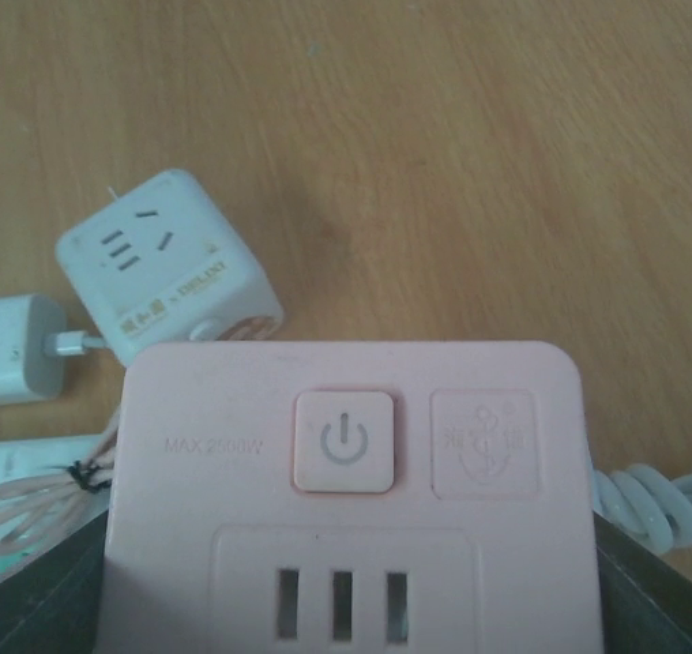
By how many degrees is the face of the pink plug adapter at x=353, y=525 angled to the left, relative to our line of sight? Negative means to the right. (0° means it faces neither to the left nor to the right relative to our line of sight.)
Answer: 0
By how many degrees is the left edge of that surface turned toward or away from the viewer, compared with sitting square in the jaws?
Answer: 0°
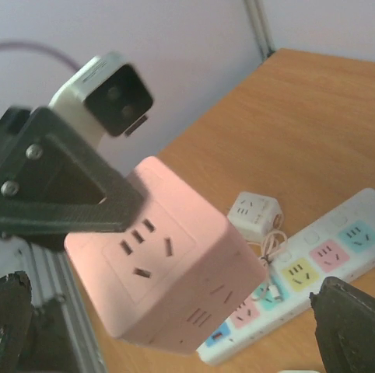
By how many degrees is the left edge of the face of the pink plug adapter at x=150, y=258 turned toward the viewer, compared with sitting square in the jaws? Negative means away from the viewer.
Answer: -28
